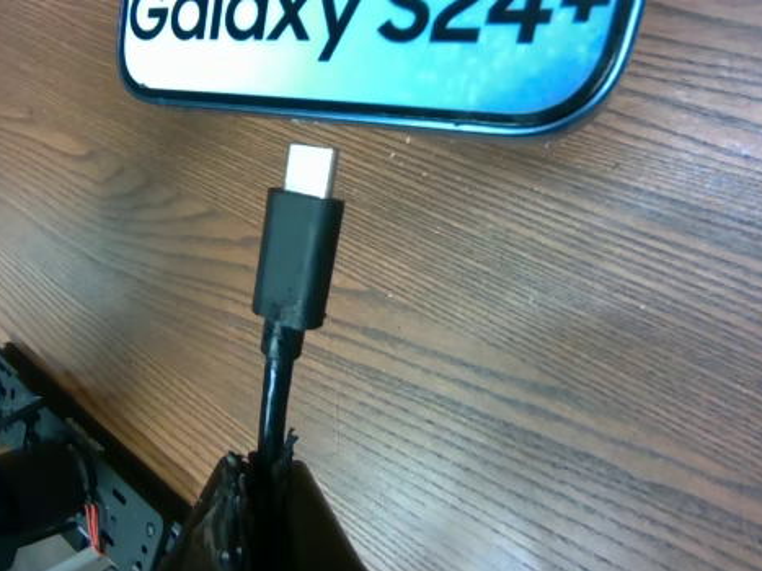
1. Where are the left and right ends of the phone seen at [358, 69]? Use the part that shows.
[119, 63] and [624, 79]
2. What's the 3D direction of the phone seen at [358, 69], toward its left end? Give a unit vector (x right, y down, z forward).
[-0.92, -0.23, 0.32]
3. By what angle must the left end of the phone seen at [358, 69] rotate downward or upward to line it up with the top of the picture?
Turn it 2 deg down.
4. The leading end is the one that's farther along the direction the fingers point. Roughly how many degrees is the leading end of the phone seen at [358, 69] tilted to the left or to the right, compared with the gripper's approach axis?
58 deg left.
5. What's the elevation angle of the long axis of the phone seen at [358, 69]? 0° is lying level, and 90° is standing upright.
3 deg.
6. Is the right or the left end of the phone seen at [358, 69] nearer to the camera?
Right.
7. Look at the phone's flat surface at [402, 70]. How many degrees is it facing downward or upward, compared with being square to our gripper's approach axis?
18 deg up.
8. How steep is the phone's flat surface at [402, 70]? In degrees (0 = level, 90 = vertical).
3 deg.
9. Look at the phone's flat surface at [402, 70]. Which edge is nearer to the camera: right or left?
Right.
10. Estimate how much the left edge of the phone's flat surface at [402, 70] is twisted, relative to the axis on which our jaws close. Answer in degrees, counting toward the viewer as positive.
-31
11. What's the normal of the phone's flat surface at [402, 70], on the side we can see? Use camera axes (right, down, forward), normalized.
[-0.34, 0.09, -0.94]
